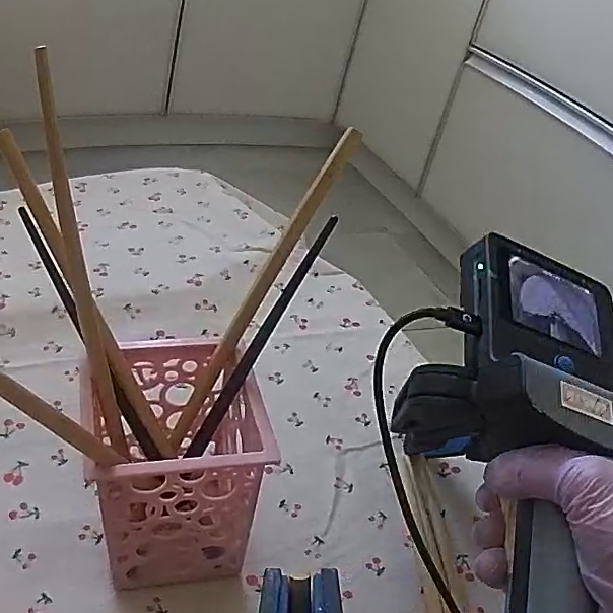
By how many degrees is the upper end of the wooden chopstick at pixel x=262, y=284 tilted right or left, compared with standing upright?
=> Right by 21°
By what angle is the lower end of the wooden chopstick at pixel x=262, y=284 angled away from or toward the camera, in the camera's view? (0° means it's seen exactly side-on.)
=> Away from the camera by 1°
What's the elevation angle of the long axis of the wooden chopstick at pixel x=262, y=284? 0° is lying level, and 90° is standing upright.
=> 53°
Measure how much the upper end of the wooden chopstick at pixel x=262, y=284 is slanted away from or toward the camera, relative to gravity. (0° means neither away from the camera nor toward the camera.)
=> Away from the camera by 33°
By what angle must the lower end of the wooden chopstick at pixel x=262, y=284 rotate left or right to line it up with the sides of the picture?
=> Turn it right by 30°
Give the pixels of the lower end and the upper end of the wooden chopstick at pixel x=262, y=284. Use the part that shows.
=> x=173, y=444 and x=356, y=129
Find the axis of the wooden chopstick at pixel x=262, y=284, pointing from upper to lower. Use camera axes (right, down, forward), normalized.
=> (-0.50, 0.86, 0.01)
